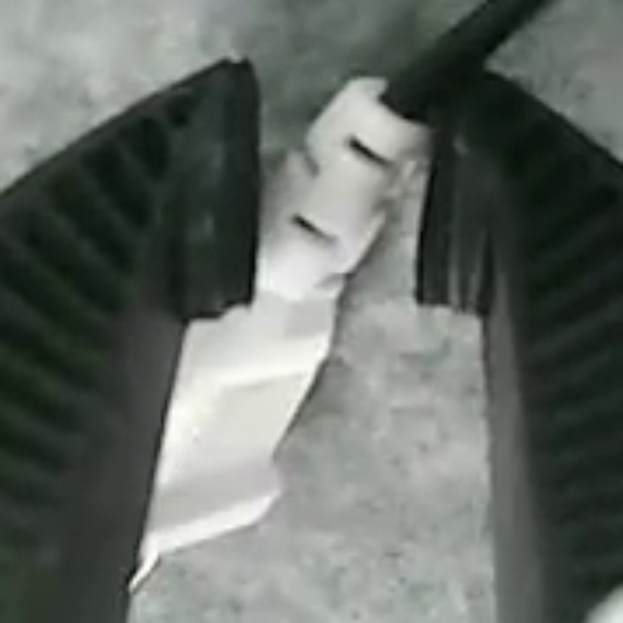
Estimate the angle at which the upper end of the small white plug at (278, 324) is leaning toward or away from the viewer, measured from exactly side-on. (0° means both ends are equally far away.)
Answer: Toward the viewer by 41 degrees.
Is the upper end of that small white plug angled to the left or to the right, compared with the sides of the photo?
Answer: To the right.
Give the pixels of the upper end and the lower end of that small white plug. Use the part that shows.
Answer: (382, 83) and (163, 591)
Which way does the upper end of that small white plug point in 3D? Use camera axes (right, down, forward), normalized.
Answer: (0.32, -0.71, -0.63)
